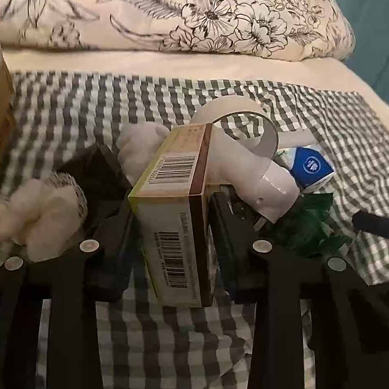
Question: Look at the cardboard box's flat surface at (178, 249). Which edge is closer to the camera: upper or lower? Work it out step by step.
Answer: Normal (right, down, forward): (-0.07, 0.54, -0.84)
Result: upper

